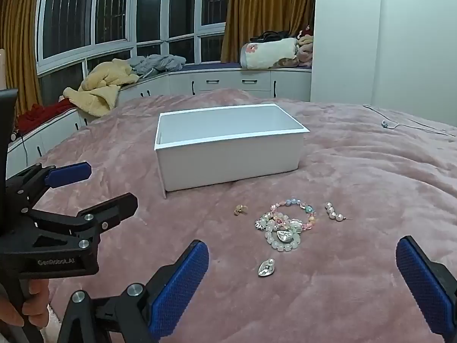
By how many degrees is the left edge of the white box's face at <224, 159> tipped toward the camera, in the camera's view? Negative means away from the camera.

15

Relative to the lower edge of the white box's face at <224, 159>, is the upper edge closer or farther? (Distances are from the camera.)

Closer.

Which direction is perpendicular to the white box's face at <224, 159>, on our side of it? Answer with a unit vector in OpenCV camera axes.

(0.23, 0.60, -0.76)

